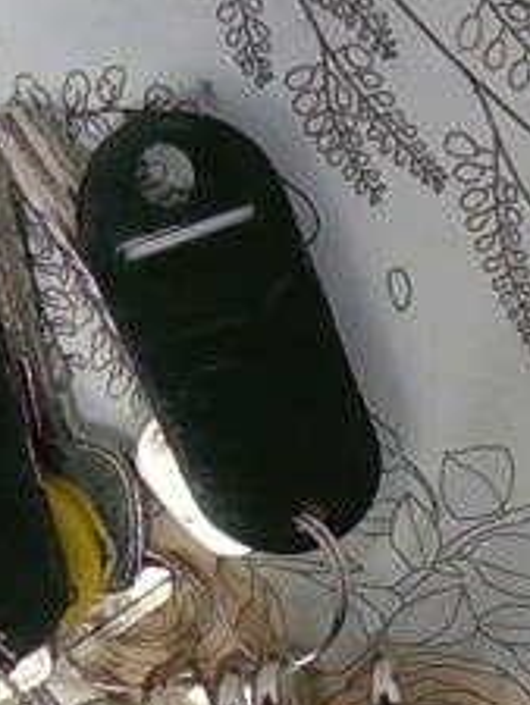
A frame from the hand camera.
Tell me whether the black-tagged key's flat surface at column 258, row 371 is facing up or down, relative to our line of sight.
down

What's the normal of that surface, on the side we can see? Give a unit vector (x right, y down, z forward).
[-0.13, 0.24, -0.96]

